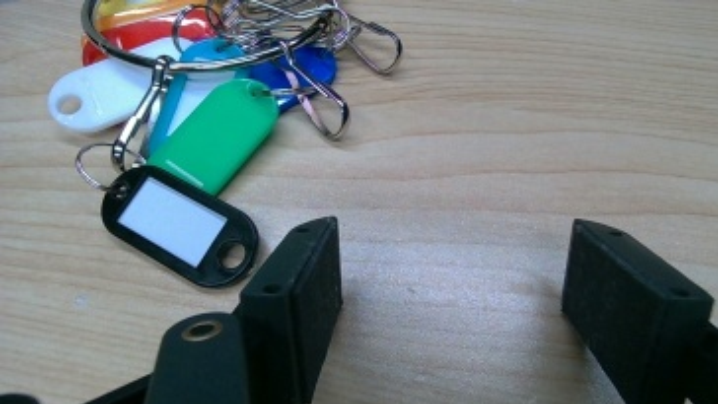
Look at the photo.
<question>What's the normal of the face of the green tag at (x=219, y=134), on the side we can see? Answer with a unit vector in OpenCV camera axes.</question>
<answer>[0.05, -0.32, -0.95]</answer>
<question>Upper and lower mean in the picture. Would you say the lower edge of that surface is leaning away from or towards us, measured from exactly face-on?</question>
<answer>towards us</answer>
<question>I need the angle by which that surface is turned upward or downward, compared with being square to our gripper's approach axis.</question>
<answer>upward by 31 degrees</answer>
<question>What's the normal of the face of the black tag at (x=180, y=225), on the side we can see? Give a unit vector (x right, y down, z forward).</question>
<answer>[-0.19, -0.36, -0.91]</answer>
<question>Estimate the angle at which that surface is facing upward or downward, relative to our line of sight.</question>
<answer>upward by 21 degrees</answer>
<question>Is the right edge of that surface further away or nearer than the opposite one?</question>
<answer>nearer</answer>
